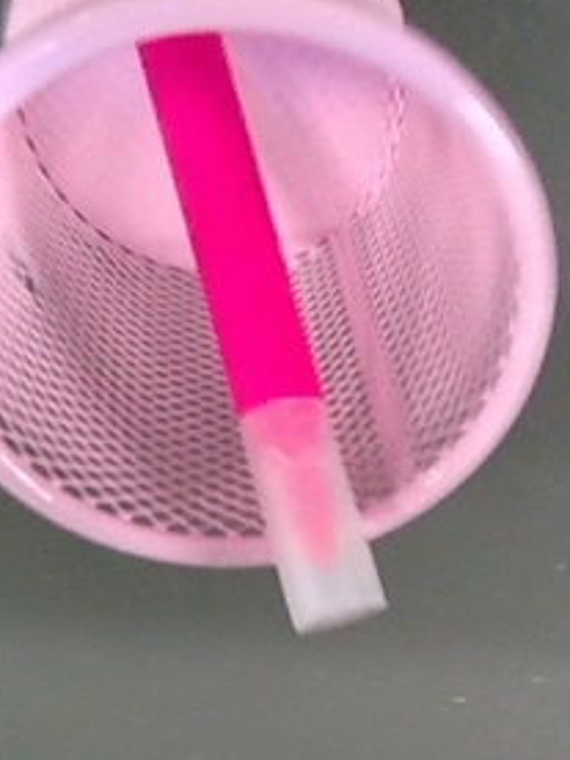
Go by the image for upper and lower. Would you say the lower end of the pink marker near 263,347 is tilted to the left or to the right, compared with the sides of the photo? to the right
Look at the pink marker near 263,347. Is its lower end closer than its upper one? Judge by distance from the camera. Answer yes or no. yes
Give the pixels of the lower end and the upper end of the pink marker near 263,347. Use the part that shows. 340,624 and 176,34
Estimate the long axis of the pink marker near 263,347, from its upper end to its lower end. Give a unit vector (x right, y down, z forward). (0.24, 0.87, -0.43)
